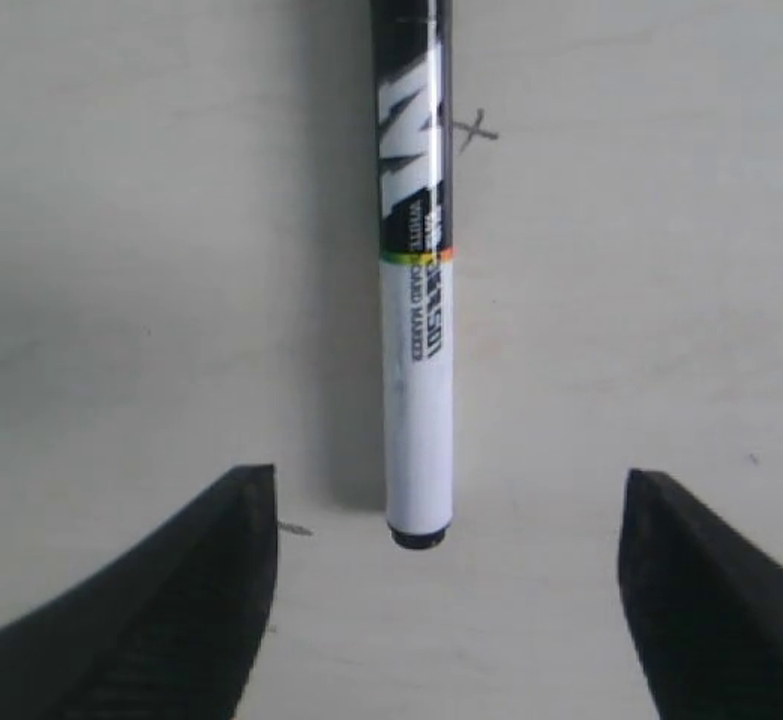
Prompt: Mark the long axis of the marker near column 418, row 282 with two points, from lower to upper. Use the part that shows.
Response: column 423, row 549 and column 412, row 0

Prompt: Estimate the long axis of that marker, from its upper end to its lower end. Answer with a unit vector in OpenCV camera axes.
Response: (0.03, 0.92, 0.38)

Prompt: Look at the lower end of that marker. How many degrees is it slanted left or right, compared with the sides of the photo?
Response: 1° right

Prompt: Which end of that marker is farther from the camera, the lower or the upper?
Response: the lower end

